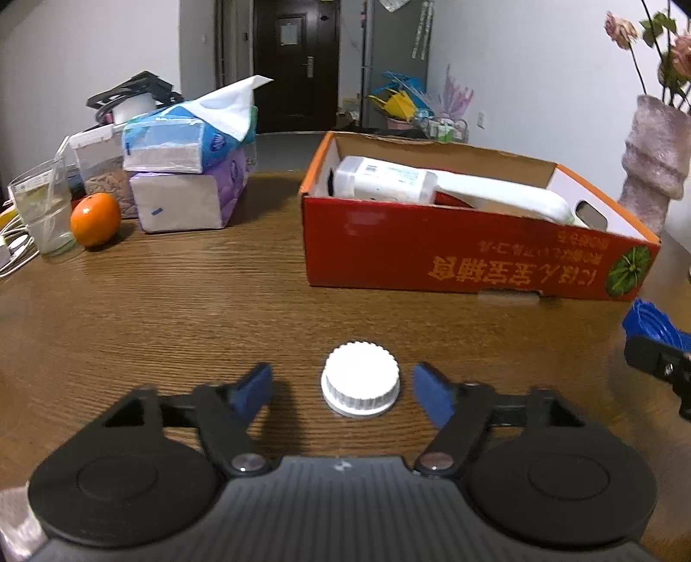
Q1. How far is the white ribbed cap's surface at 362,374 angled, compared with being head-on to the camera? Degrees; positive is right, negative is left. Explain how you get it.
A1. Normal (right, down, forward): x=0.03, y=-0.79, z=-0.61
Result: 5

